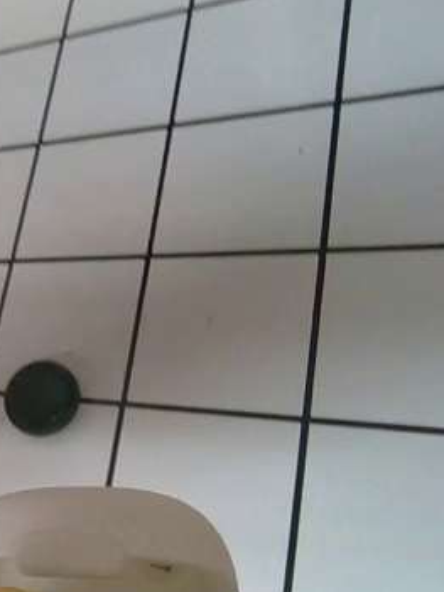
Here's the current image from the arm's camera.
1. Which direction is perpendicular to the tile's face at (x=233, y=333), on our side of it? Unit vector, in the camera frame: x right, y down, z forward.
(-0.17, -0.43, -0.89)
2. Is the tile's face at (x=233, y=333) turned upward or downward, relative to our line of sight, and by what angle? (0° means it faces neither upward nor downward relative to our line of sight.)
Upward by 23 degrees.
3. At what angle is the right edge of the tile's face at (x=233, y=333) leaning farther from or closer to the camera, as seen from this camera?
Closer to the camera by 10 degrees.
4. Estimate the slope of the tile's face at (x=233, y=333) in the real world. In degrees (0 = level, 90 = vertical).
0 degrees.
